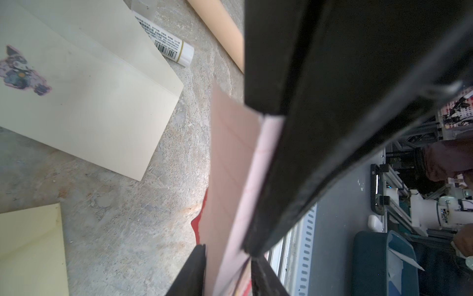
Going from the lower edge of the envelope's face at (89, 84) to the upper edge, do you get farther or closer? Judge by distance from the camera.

Farther

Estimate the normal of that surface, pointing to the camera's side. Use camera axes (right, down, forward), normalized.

[0.59, -0.17, -0.79]

